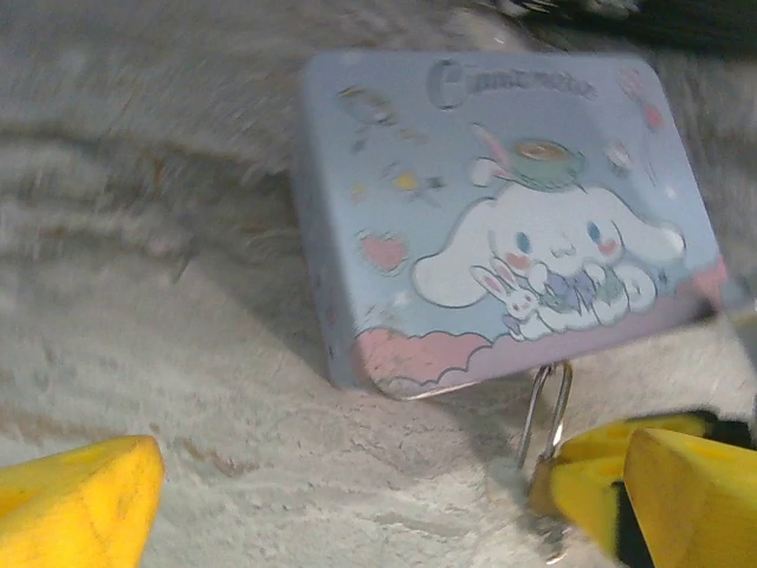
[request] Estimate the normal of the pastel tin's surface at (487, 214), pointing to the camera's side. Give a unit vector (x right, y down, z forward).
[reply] [0.27, -0.21, -0.94]
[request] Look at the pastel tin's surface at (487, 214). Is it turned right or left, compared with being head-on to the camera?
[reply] Right
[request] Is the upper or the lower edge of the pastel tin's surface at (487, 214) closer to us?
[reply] The lower edge
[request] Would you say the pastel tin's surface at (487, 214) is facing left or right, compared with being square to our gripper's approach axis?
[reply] Right
